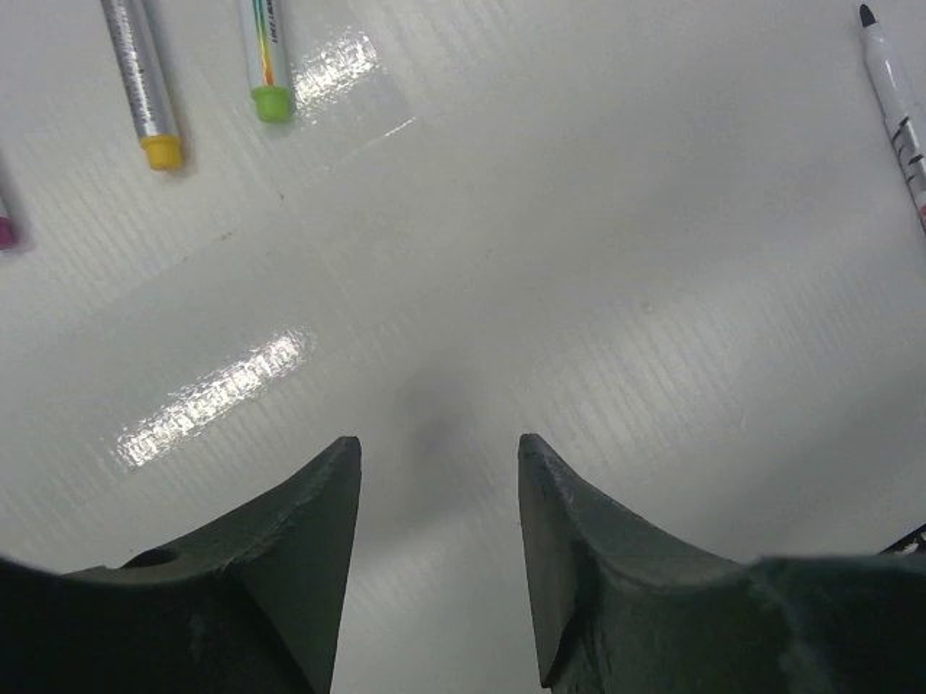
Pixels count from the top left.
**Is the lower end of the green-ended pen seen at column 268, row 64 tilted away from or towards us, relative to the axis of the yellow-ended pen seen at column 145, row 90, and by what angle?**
Away by 2 degrees

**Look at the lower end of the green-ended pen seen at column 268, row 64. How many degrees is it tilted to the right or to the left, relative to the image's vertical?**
Right by 8 degrees

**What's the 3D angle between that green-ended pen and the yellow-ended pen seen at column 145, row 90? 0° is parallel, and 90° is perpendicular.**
6 degrees

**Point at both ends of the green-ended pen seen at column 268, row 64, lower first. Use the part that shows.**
column 276, row 122 and column 259, row 0

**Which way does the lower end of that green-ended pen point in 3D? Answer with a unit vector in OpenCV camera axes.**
x=0.11, y=0.99, z=0.12

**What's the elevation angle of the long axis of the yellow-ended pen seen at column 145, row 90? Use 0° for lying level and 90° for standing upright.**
1 degree

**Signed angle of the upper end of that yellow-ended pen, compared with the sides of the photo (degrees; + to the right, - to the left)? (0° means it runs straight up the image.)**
-14

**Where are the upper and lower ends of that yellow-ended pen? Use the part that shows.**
column 121, row 0 and column 165, row 169

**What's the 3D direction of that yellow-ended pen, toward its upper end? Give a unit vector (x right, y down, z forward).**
x=-0.20, y=-0.97, z=-0.10

